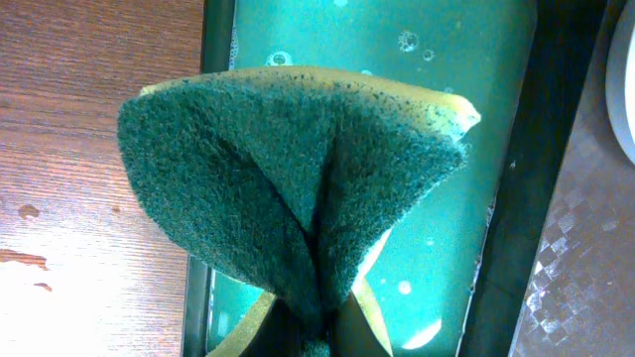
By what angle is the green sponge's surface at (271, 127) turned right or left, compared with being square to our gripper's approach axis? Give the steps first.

Normal (right, down, forward): (-0.02, 0.26, -0.97)
Fingers: (0.01, -0.44, 0.90)
Result: Left by 1 degree

